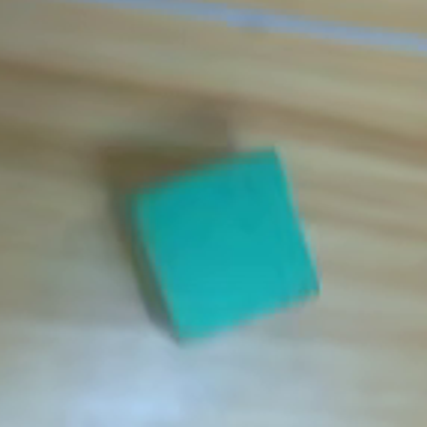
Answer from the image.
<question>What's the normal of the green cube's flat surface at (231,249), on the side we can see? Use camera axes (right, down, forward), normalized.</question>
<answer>[0.20, 0.01, -0.98]</answer>
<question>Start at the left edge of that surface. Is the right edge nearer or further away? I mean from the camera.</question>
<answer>further away</answer>
